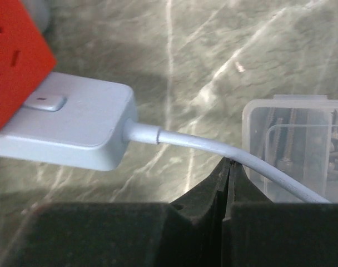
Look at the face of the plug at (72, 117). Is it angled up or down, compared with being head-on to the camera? up
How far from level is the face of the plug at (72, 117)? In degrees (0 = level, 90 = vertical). 46°
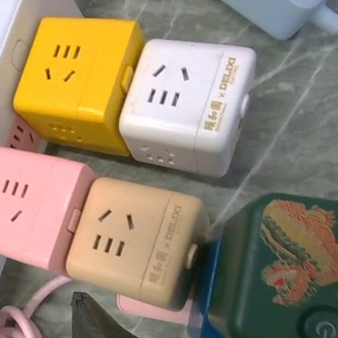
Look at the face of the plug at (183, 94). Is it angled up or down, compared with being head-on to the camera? up
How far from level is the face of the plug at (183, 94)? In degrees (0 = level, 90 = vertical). 9°
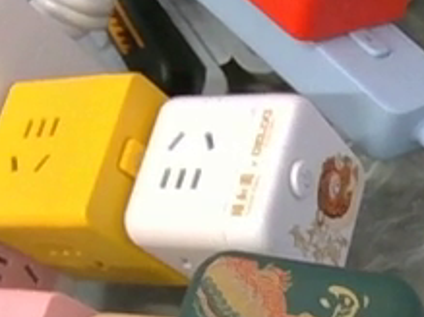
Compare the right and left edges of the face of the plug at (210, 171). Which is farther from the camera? the left edge
